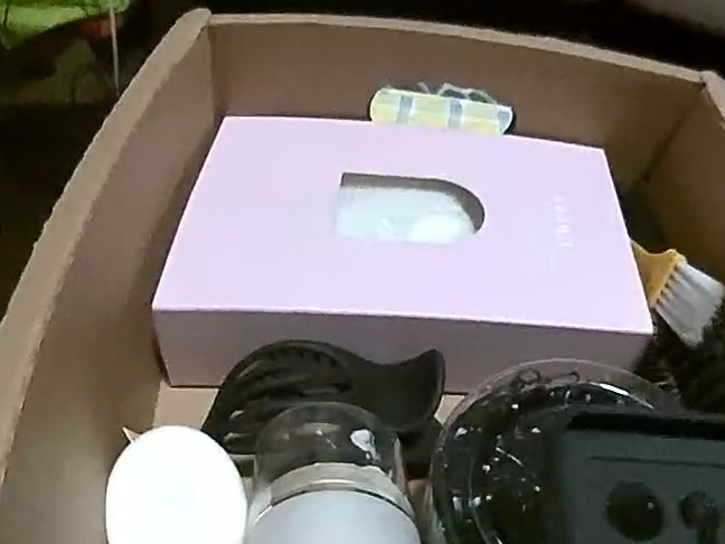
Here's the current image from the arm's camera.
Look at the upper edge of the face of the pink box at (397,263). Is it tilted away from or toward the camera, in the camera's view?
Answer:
Away.
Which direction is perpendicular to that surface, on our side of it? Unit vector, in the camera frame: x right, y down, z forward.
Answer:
[0.05, -0.71, -0.70]
